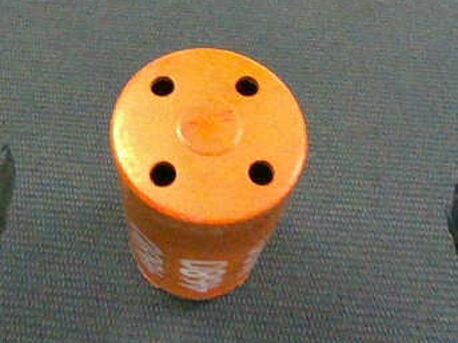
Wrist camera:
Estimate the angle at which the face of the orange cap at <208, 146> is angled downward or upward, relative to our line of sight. up by 27°
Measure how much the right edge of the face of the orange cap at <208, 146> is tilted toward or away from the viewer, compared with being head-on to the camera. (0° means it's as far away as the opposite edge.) away by 4°
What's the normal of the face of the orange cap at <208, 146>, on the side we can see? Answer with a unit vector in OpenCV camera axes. (0.09, -0.41, -0.91)
